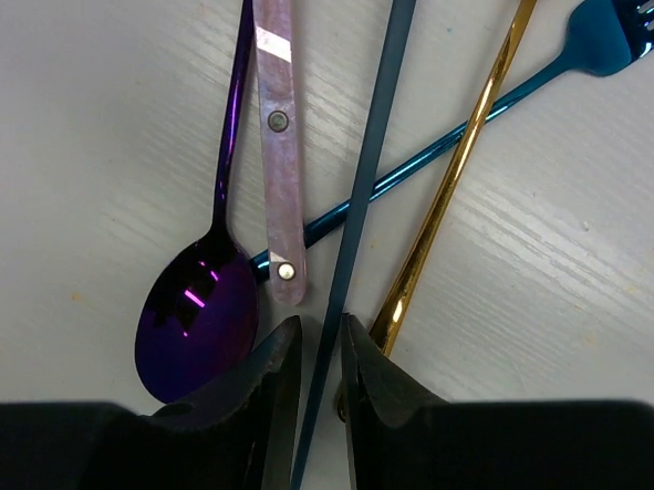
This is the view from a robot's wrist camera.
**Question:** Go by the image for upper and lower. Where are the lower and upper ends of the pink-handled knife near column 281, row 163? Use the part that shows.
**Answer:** column 289, row 305 and column 272, row 0

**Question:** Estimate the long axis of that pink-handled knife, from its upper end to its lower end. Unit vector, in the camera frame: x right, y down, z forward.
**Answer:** [0.03, 0.98, 0.19]

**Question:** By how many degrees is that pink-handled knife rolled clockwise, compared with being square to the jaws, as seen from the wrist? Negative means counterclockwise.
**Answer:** -1

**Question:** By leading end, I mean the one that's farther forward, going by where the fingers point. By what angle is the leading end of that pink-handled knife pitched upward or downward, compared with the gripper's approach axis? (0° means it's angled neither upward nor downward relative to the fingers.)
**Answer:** 54 degrees upward

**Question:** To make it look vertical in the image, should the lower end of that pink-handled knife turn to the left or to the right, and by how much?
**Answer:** Turn it 3 degrees to the left

